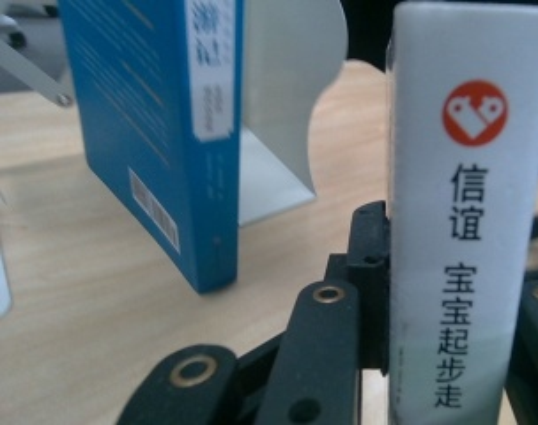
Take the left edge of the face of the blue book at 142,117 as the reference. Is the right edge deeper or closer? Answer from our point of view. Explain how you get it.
Normal (right, down, forward): x=-0.81, y=0.34, z=-0.48
Result: Closer
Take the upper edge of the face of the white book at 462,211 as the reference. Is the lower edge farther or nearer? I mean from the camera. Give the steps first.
Normal (right, down, forward): x=-0.29, y=0.37, z=-0.88
Result: Farther
